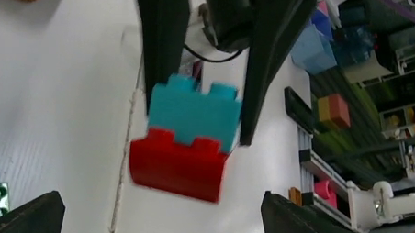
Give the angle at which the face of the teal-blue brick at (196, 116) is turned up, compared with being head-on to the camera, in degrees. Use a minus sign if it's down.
0
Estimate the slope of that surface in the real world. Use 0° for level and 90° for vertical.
64 degrees.
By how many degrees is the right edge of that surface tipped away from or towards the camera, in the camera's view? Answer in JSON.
{"direction": "towards", "degrees": 9}
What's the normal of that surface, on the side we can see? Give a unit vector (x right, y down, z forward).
[-0.12, 0.00, -0.99]
